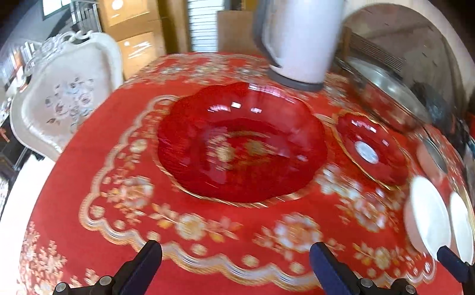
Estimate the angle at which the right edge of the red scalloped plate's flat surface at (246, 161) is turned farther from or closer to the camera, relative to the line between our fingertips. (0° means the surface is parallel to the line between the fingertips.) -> 0 degrees
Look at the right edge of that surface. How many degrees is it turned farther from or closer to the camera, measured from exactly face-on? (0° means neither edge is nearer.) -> farther from the camera by 5 degrees
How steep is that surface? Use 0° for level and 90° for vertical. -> 1 degree
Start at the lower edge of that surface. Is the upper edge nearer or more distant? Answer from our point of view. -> more distant
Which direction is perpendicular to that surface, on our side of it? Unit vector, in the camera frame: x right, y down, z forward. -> (0.03, -0.67, -0.74)
